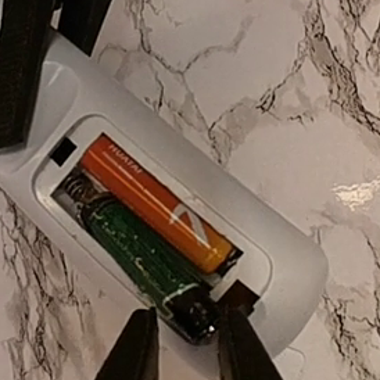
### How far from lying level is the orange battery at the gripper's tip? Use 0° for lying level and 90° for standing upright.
11 degrees.

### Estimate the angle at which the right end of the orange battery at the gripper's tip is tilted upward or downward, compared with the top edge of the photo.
40 degrees downward.

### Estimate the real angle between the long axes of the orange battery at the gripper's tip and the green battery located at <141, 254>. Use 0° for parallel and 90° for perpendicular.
7 degrees.

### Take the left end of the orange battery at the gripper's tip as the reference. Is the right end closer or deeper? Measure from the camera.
Closer.

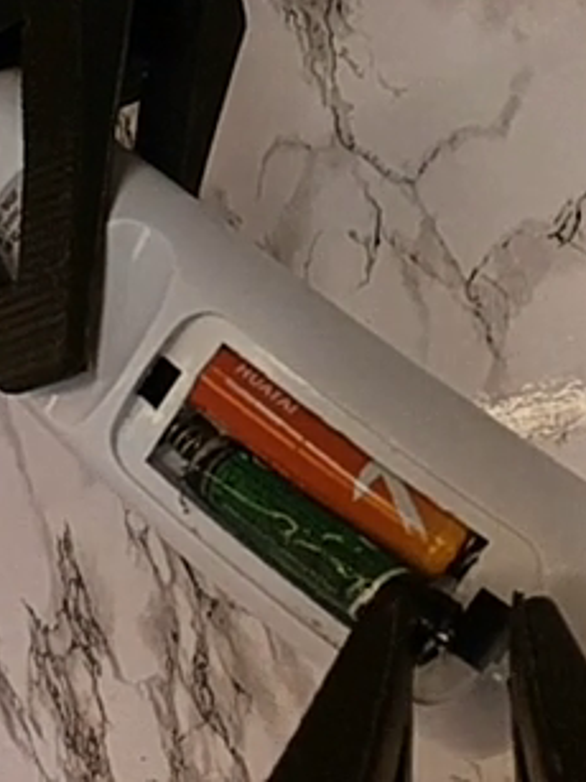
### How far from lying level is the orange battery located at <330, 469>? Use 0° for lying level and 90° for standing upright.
15 degrees.

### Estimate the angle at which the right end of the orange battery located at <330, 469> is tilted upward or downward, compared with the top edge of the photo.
35 degrees downward.

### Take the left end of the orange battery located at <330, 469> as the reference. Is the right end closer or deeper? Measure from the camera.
Closer.

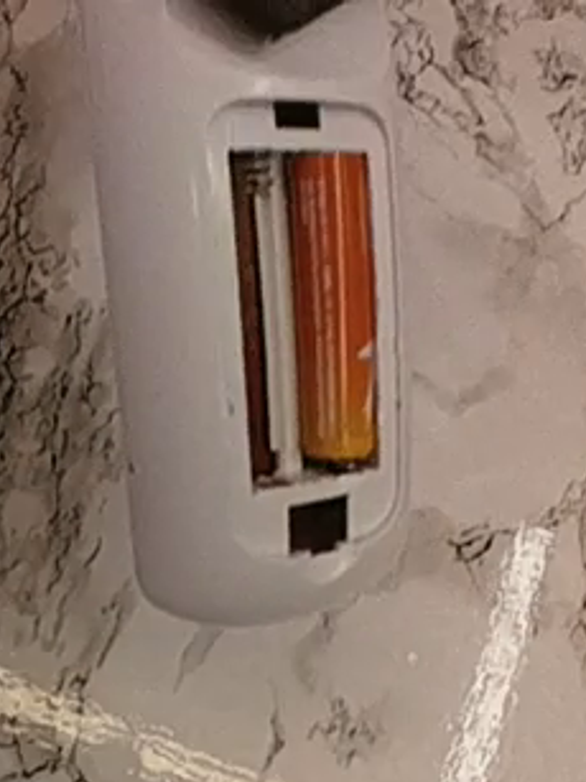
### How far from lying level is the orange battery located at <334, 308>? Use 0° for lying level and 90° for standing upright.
34 degrees.

